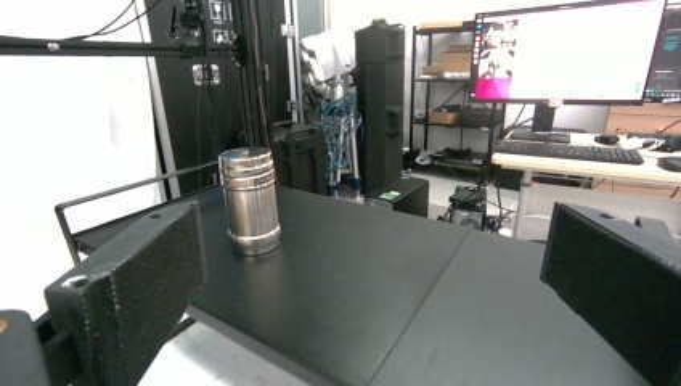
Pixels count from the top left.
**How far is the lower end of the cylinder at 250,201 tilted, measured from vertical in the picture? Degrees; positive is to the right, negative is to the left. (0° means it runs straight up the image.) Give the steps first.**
Ends: lower 256,255; upper 245,148
Result: 6

